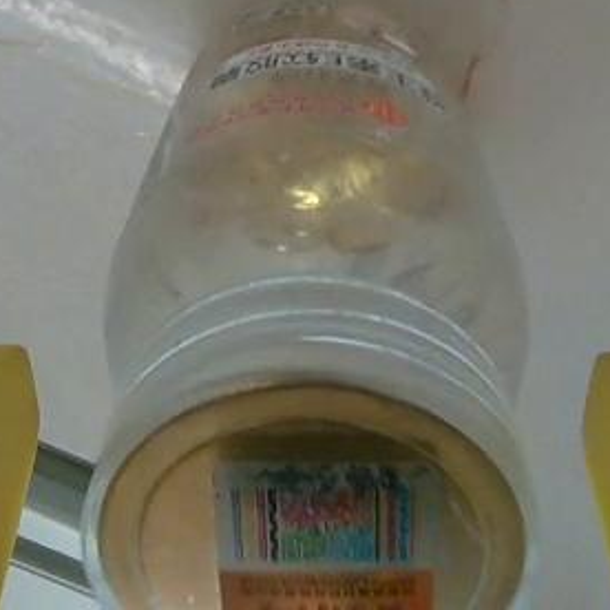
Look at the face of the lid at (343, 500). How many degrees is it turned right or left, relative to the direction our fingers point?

9 deg right

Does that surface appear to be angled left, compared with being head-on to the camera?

No

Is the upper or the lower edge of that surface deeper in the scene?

The lower edge

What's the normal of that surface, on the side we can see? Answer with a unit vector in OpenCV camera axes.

[0.16, 0.51, -0.84]

